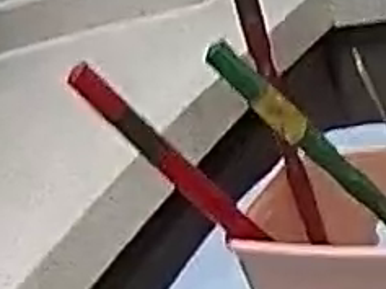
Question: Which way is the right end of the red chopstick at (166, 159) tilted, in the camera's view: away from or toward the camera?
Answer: Away

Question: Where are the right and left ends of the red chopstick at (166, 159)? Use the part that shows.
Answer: (263, 248) and (72, 69)

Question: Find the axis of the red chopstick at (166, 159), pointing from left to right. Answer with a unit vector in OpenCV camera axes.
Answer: [0.69, 0.63, 0.37]

